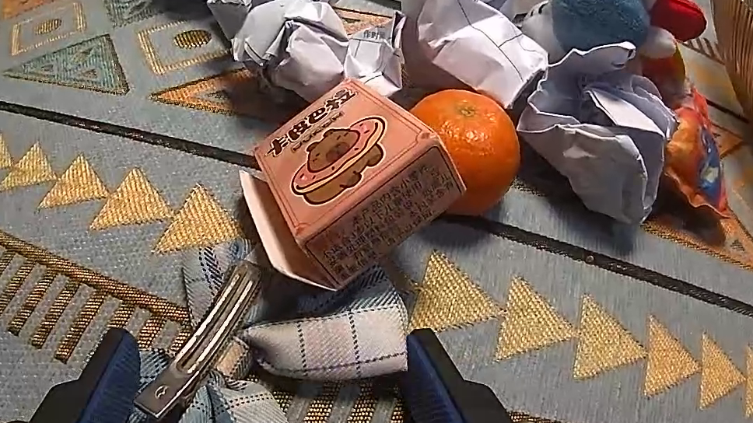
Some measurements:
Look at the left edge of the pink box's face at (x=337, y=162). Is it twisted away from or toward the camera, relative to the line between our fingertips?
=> away
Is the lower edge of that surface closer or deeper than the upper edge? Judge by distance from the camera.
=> closer
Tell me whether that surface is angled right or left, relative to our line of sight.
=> left
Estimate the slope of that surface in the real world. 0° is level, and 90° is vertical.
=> 26°
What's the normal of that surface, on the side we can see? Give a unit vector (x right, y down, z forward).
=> (-0.35, -0.53, -0.77)
